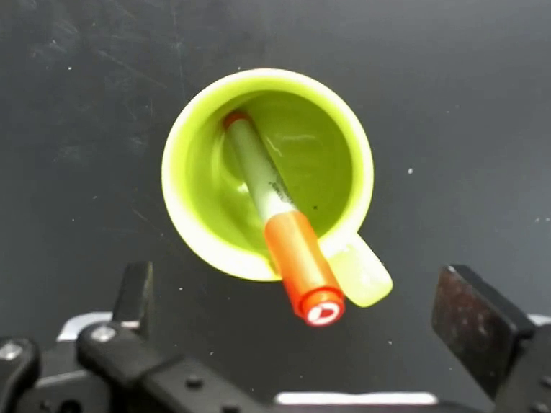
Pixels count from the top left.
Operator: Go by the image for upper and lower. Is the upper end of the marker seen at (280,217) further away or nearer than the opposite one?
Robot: Further away
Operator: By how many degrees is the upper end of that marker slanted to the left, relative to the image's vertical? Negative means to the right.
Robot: 24
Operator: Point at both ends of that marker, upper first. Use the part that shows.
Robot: (233,112) and (327,325)
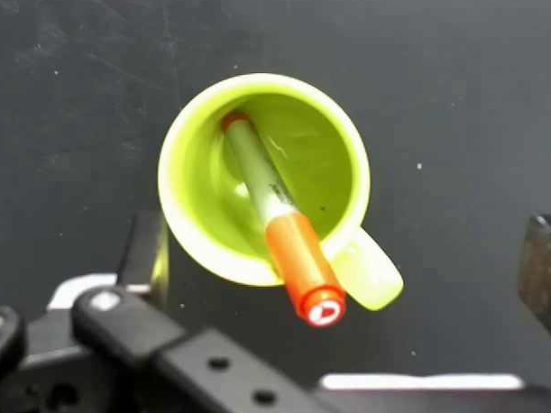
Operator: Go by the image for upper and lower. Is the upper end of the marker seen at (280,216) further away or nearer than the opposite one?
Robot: Further away
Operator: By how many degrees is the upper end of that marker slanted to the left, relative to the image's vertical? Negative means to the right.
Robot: 25
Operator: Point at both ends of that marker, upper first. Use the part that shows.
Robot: (232,112) and (330,325)
